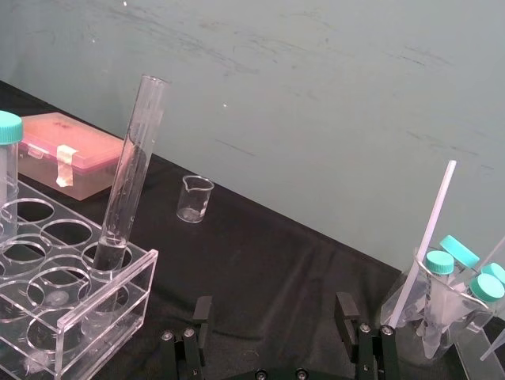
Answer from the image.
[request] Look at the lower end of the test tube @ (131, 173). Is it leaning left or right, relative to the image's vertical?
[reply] left
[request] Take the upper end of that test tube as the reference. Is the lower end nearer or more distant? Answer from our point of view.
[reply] more distant
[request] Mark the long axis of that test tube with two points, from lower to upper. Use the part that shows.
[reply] (104, 270) and (157, 78)
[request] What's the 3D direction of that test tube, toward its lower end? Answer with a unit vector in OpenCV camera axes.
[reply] [-0.33, 0.93, 0.16]
